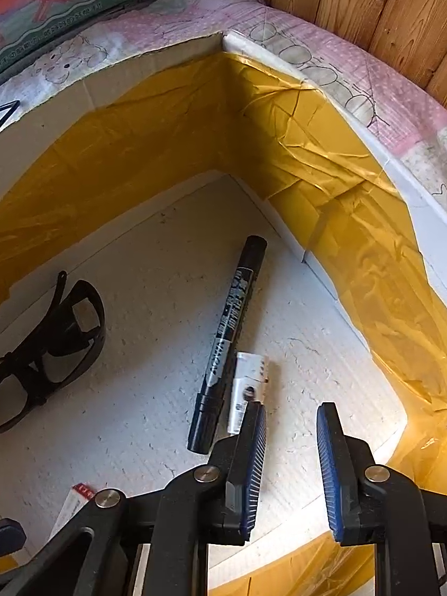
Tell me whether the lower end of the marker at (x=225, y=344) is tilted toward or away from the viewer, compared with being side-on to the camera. toward
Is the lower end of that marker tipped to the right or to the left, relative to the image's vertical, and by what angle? 15 degrees left
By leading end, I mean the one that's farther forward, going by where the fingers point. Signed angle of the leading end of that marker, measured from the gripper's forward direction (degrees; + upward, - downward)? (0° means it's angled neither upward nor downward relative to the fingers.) 61
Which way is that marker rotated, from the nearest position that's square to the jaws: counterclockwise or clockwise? CW
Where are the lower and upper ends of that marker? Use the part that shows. (x=197, y=453) and (x=257, y=236)
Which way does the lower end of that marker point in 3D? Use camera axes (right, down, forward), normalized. x=-0.28, y=0.92, z=-0.27
